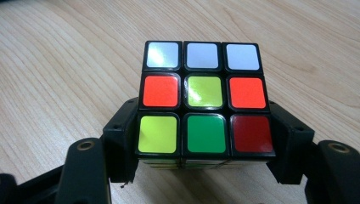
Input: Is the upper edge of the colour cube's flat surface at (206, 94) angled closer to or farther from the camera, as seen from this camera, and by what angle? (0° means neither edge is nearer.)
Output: 24 deg farther
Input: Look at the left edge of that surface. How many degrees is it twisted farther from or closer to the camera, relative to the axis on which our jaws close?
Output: 1 deg farther
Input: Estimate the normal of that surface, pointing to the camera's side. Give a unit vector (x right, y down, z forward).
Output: x=-0.01, y=-0.38, z=-0.93
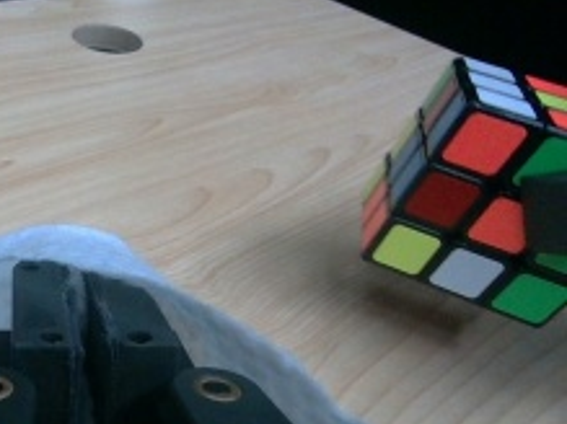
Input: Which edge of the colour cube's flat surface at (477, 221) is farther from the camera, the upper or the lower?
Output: lower
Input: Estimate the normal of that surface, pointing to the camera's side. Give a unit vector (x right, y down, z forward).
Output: x=-0.09, y=0.40, z=-0.91
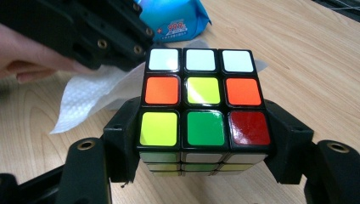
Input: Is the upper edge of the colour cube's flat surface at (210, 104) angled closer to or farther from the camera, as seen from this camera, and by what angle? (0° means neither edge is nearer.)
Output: 21 deg farther
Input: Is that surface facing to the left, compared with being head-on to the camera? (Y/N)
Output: N
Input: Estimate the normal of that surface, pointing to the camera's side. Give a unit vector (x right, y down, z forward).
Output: x=0.12, y=-0.36, z=-0.93
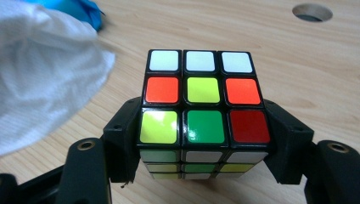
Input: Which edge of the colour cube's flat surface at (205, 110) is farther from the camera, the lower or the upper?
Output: upper
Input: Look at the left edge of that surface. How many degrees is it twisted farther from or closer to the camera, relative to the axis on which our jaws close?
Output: 0 deg
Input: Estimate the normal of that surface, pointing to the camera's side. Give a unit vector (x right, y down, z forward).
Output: x=0.00, y=-0.48, z=-0.88
